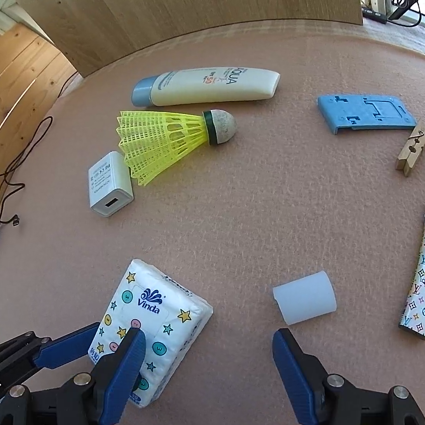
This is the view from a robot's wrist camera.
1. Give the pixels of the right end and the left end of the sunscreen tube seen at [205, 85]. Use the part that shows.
[280, 85] and [131, 96]
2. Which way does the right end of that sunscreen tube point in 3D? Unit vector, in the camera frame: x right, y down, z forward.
(0.90, 0.17, -0.41)
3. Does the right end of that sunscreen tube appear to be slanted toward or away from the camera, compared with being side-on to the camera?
Toward.
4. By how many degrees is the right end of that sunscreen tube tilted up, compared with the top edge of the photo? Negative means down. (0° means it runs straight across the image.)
4
